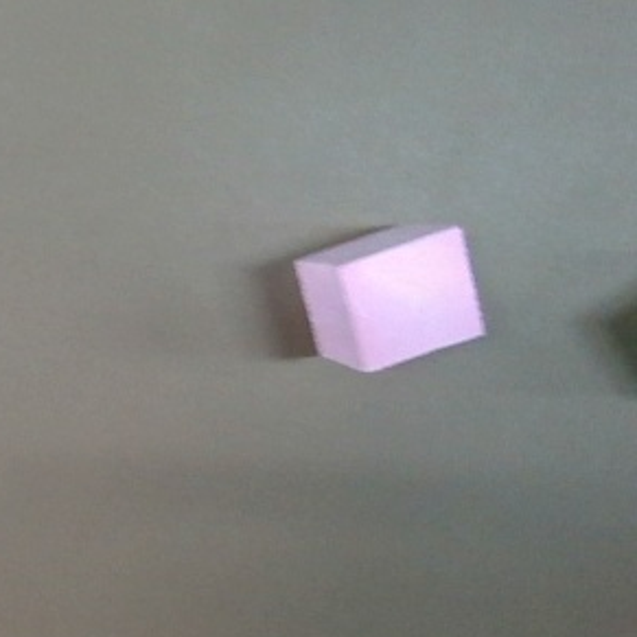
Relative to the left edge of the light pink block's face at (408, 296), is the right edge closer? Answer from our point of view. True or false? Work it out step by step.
Normal (right, down, forward): (0.37, 0.11, -0.92)
Result: False
